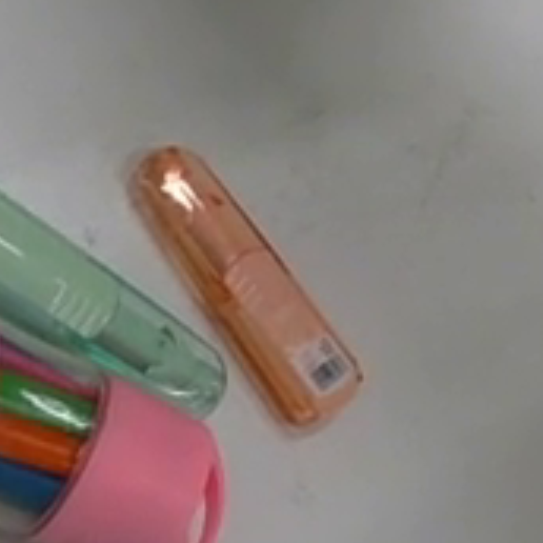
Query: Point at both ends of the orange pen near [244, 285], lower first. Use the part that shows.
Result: [334, 418] and [152, 148]
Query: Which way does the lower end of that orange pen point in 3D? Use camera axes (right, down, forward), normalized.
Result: (0.56, 0.83, -0.09)
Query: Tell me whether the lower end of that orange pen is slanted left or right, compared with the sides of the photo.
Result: Right.
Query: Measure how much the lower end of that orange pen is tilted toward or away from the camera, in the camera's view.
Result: 5° toward.
